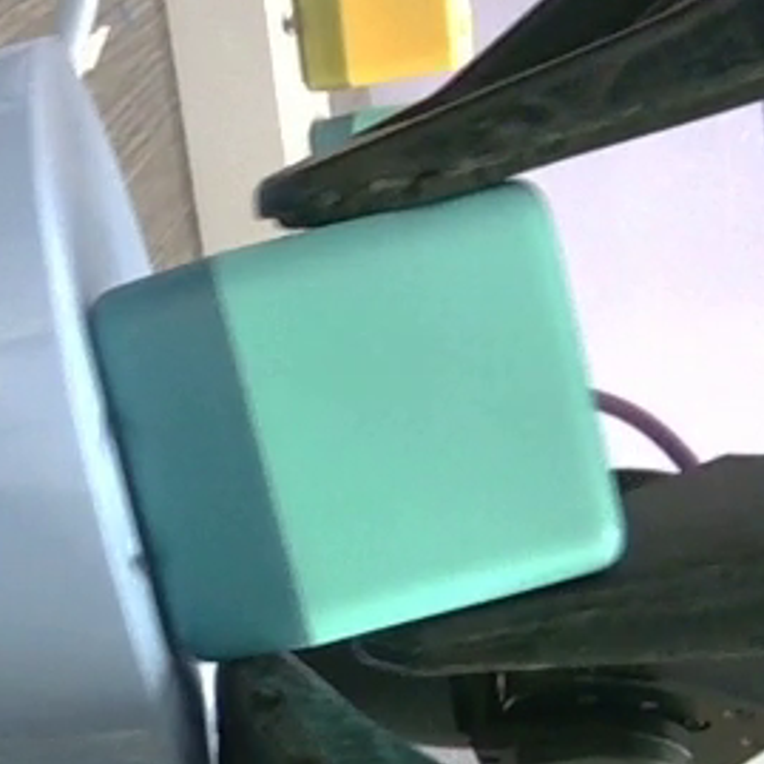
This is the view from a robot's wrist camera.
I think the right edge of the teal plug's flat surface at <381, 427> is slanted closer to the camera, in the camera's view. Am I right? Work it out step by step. Normal (right, down, forward): [0.22, 0.07, -0.97]
Result: No
